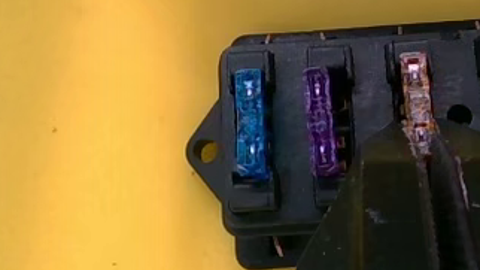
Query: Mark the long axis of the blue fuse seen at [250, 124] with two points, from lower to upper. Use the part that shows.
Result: [251, 180] and [248, 69]
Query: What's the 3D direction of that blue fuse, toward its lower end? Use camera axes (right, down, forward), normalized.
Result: (0.03, 0.96, -0.27)
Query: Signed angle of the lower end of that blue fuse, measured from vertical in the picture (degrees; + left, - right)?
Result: -2
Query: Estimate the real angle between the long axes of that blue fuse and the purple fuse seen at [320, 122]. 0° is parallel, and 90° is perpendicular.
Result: 3 degrees
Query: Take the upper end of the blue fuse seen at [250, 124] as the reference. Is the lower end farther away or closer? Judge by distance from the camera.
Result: closer
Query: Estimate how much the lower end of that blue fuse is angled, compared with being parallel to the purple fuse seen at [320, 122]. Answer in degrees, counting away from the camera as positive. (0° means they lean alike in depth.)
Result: -3
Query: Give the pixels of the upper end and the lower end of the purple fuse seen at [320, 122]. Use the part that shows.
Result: [315, 67] and [326, 177]
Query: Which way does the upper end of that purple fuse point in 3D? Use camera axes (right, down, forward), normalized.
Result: (-0.06, -0.97, 0.22)
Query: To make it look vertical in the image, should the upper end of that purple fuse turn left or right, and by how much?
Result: turn it right by 6 degrees
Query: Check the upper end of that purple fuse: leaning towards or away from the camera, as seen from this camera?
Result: away from the camera
